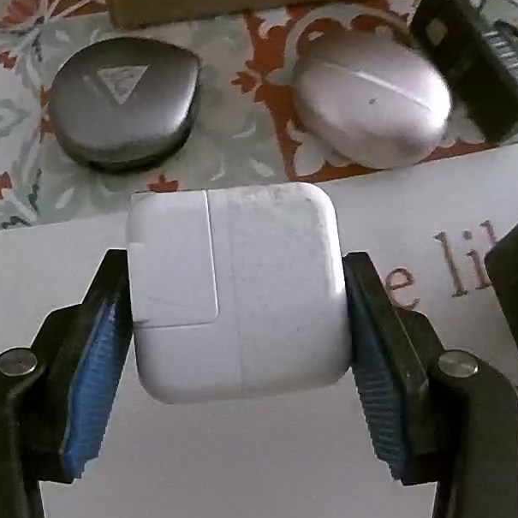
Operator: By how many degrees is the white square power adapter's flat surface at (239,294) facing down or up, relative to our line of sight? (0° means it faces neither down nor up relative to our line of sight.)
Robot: 1 degree up
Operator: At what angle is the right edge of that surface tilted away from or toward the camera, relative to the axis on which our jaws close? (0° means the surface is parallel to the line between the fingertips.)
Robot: 3 degrees away
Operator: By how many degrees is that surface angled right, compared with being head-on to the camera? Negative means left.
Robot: 4
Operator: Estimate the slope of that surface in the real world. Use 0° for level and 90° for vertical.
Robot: 12 degrees
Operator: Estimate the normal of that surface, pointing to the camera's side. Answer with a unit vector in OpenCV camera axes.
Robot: x=0.11, y=-0.09, z=-0.99
